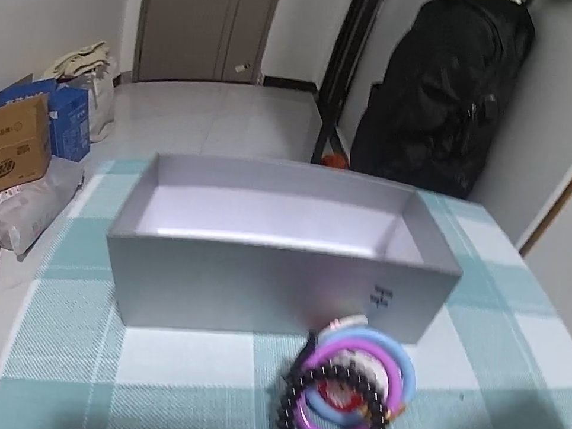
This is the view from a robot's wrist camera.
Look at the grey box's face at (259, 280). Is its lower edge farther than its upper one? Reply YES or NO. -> YES
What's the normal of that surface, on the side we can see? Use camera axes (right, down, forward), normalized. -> x=0.03, y=0.52, z=-0.85
